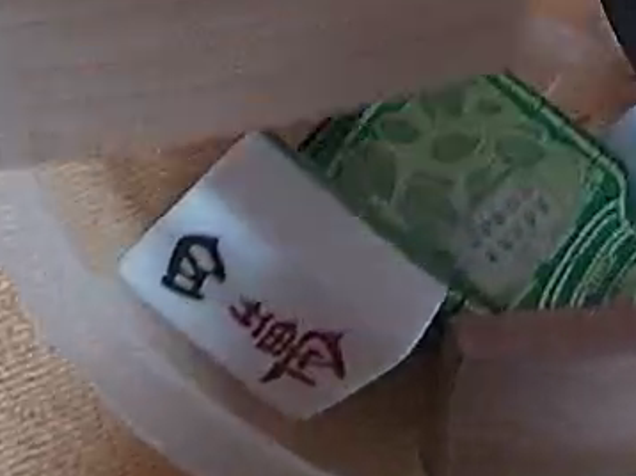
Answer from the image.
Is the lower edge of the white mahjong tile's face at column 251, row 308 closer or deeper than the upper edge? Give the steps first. Normal (right, down, forward): x=-0.38, y=0.49, z=-0.79
Result: deeper
